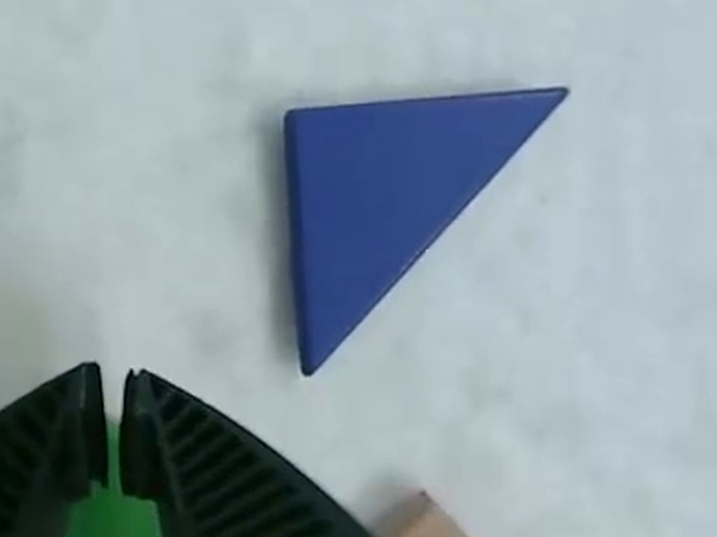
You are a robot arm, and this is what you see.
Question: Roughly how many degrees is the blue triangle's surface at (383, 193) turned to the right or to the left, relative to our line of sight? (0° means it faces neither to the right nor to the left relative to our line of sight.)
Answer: to the right by 12 degrees

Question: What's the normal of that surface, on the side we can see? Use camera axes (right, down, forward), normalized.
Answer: [0.17, 0.04, -0.98]

